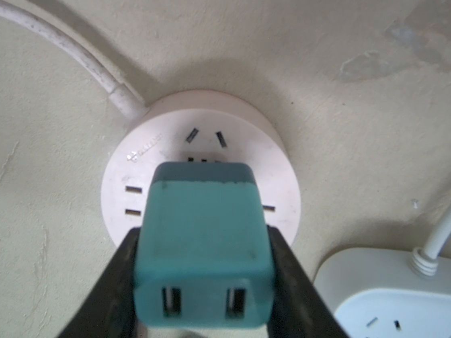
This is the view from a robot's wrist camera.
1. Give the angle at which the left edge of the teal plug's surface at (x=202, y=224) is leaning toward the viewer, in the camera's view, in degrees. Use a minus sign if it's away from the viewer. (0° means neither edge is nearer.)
1
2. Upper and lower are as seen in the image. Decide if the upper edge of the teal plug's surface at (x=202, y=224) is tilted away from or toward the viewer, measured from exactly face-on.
away
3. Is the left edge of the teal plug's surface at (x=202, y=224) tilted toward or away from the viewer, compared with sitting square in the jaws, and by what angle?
1 degree toward
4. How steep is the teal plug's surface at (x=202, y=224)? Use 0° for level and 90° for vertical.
82 degrees
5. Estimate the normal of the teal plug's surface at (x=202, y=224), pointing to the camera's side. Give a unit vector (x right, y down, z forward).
[0.05, -0.77, -0.63]
